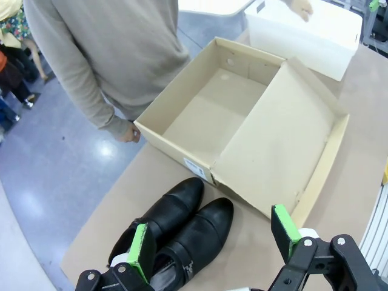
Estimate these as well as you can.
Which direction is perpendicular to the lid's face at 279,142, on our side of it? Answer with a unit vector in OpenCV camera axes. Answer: x=0.28, y=-0.11, z=-0.95
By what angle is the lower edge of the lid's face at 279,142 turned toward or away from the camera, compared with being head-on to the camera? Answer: Toward by 9°.
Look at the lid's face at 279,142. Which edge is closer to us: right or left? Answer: Left.
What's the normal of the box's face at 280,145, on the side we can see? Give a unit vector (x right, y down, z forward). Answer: x=0.28, y=-0.11, z=-0.95
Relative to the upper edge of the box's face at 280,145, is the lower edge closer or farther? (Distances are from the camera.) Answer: Closer.
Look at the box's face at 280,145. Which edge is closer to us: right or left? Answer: Left.
